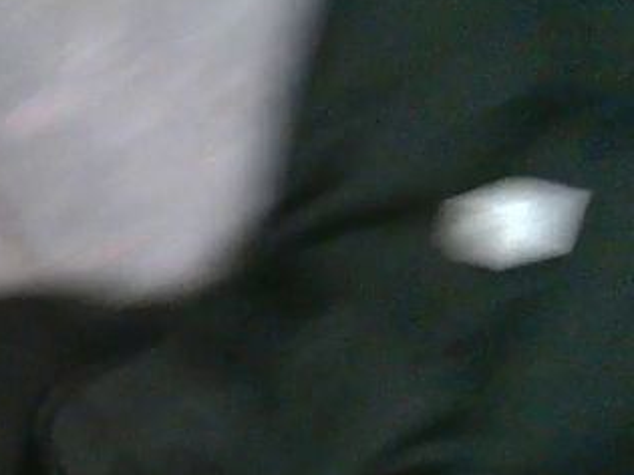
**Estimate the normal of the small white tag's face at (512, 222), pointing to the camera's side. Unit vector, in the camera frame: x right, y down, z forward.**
(0.44, -0.14, -0.89)

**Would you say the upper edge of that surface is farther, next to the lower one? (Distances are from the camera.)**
Yes.

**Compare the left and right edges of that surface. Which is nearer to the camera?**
Left.

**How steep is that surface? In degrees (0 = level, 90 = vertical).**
17 deg.

